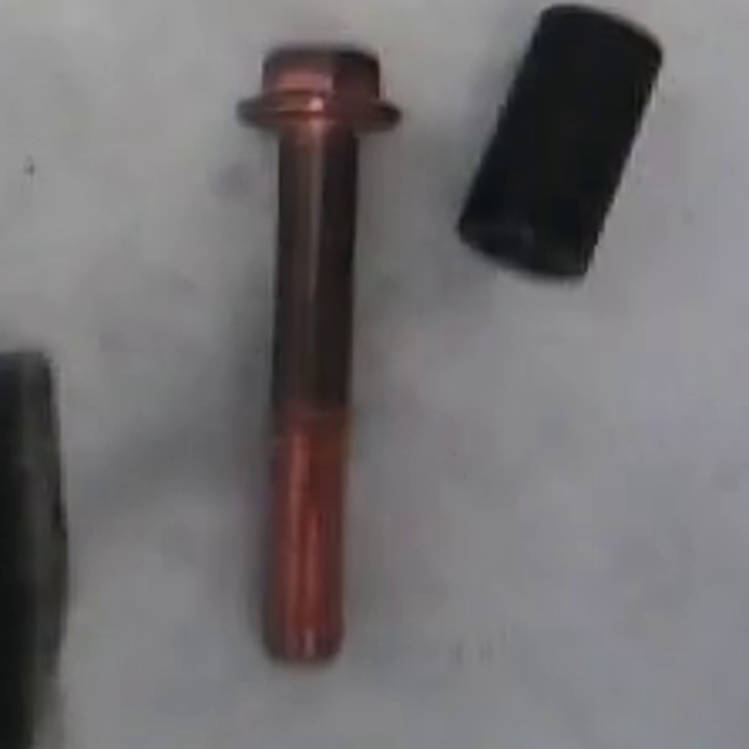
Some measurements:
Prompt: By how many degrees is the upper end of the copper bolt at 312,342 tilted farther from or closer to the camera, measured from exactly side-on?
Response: Closer by 1°.

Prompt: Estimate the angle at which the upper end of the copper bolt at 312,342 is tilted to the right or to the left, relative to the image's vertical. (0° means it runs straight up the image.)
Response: Right by 2°.

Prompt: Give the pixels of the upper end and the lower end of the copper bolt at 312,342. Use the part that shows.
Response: 324,48 and 299,663

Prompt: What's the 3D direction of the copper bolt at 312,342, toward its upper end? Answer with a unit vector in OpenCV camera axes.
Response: [0.03, -1.00, -0.04]

